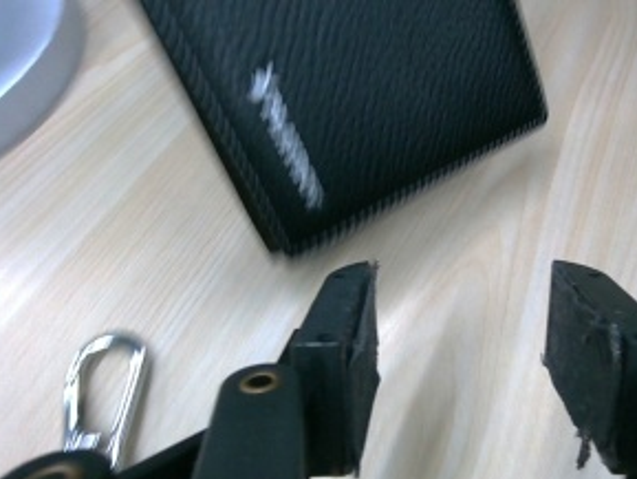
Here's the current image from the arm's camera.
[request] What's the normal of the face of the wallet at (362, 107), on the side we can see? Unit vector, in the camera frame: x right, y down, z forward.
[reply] (0.28, 0.11, -0.95)
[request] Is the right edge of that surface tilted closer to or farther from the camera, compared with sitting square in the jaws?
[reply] Farther.
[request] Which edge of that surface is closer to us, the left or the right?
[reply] Left.
